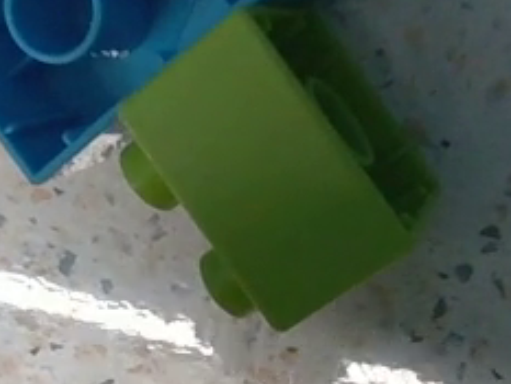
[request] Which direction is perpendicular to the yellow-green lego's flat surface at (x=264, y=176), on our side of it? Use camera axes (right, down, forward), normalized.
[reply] x=-0.27, y=0.18, z=-0.94
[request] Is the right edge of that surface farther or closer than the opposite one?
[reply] Closer
